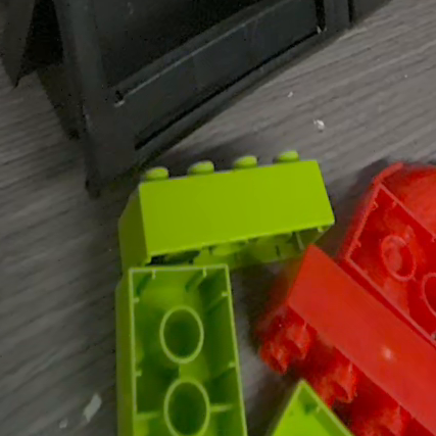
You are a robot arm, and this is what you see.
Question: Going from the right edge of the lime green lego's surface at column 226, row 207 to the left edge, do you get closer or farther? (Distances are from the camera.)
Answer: closer

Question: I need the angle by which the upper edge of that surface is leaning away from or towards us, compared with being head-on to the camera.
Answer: away by 19°

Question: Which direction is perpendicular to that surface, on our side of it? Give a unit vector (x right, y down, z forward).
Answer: x=0.32, y=-0.30, z=-0.90

